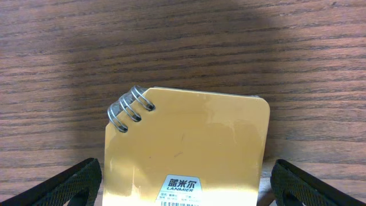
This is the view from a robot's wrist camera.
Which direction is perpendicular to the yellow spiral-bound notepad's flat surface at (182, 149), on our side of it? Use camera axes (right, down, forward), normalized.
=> (0.00, 0.10, -0.99)
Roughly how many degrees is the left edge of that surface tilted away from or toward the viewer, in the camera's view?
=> 0°
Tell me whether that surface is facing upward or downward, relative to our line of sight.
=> down
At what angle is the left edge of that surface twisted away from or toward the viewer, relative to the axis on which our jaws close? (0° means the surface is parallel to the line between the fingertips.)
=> 0°
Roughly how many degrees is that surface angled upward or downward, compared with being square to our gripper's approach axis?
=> up by 20°
